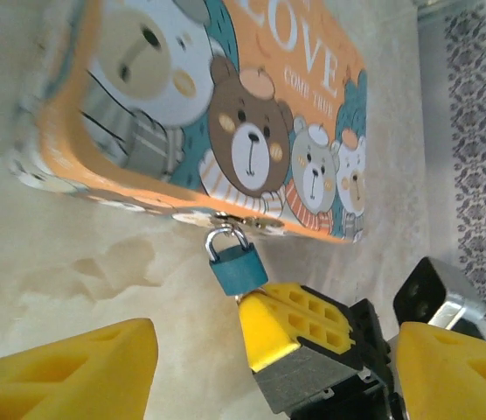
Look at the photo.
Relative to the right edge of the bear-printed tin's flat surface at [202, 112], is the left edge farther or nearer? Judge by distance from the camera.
Nearer.
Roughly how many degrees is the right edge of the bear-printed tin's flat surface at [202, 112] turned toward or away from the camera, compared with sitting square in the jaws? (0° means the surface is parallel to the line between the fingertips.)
52 degrees away.
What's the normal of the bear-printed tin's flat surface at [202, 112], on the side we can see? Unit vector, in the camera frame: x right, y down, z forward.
(0.73, -0.05, -0.68)
